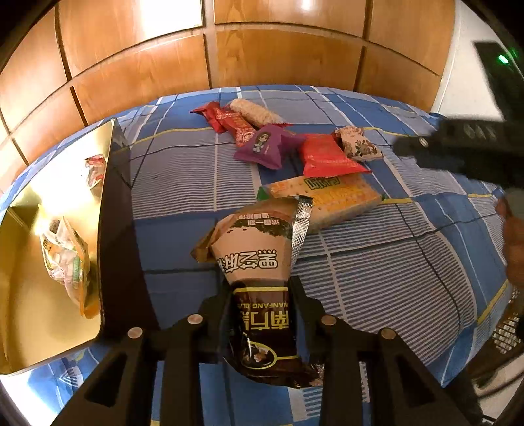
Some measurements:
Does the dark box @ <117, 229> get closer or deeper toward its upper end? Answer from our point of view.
Deeper.
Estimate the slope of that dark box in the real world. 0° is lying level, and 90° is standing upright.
1 deg.
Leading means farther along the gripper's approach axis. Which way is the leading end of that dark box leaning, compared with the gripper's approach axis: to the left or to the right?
Left.
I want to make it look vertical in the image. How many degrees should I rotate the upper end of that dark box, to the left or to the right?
Turn it 2 deg right.
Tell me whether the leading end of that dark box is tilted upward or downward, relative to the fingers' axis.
Up.
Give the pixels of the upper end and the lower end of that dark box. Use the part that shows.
<126, 119> and <134, 337>
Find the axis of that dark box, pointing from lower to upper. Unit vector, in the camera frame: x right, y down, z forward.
(-0.48, -0.68, 0.56)
